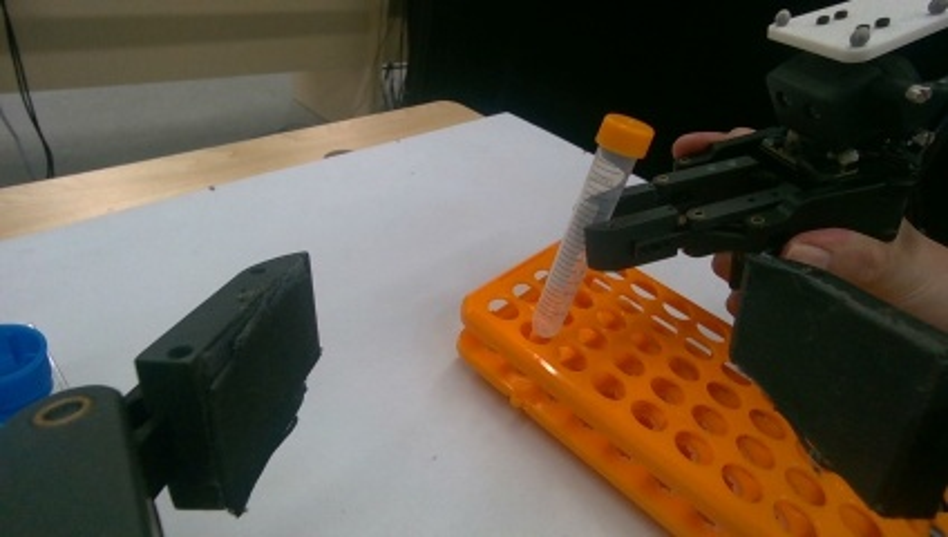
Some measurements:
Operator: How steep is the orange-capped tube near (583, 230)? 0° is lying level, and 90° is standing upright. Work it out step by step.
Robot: Ends: upper (630, 117); lower (539, 336)
Axis, lower to upper (right, down, forward): x=0.26, y=-0.84, z=-0.48
Up: x=0.19, y=-0.78, z=-0.60
Result: 81°.
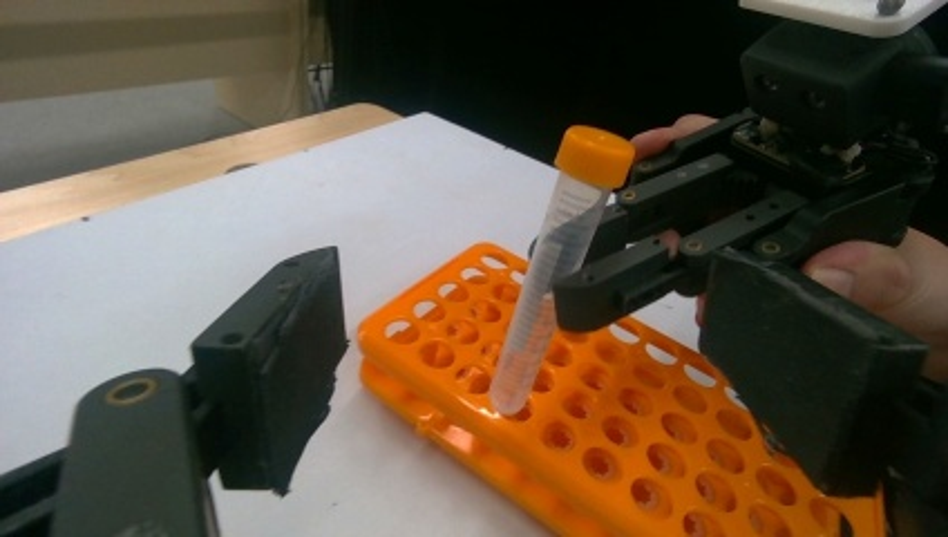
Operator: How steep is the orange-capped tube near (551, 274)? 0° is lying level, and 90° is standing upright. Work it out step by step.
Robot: Ends: lower (496, 413); upper (606, 131)
Axis, upper to lower (right, down, forward): x=-0.20, y=0.77, z=0.60
Up: x=0.18, y=-0.78, z=-0.59
Result: 88°.
